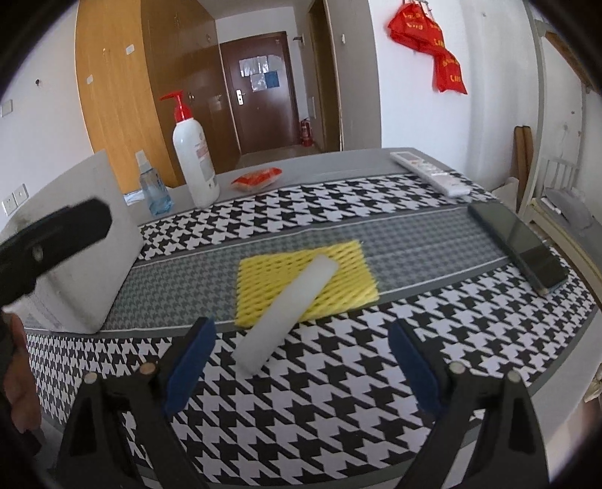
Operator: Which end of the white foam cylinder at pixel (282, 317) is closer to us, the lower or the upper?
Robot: lower
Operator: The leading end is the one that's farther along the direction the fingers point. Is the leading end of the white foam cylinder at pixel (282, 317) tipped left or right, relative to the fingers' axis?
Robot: right
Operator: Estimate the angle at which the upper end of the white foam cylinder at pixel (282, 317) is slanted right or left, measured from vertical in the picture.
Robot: right by 40°
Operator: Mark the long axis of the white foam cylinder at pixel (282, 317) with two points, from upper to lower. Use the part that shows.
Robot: (330, 257) and (232, 375)
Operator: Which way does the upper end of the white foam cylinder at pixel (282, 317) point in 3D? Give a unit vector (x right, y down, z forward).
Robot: x=0.59, y=-0.64, z=0.49
